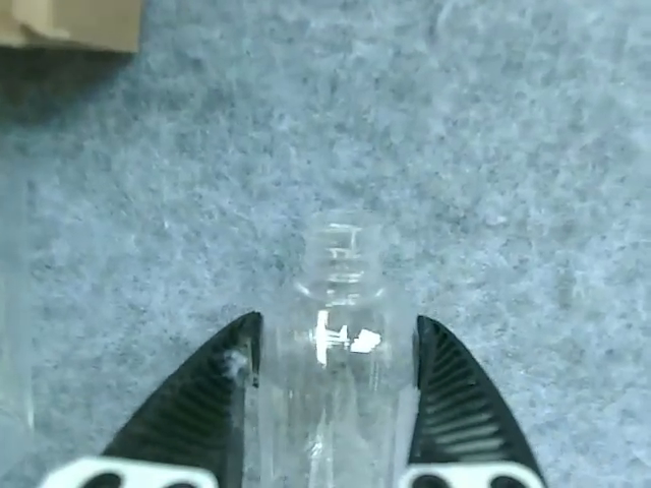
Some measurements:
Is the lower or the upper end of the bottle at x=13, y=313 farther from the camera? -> Lower.
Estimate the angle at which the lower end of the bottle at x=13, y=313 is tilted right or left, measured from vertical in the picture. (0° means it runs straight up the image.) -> Right by 2 degrees.
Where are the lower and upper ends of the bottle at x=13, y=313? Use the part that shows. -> x=19, y=472 and x=11, y=162
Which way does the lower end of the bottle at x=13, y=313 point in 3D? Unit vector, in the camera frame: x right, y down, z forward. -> (-0.20, 0.93, 0.32)
